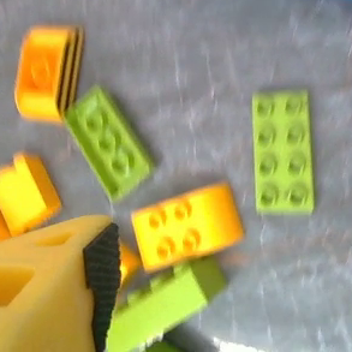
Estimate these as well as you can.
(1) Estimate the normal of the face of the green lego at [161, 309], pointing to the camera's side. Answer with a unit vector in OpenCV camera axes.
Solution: (-0.44, 0.02, -0.90)
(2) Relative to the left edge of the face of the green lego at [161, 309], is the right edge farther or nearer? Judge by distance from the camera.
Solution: Nearer.
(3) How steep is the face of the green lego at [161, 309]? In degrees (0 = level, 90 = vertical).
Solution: 3 deg.
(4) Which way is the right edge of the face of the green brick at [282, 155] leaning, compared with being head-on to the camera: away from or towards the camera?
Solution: Towards.
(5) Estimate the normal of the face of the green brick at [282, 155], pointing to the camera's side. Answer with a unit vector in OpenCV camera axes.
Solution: (-0.46, 0.01, -0.89)
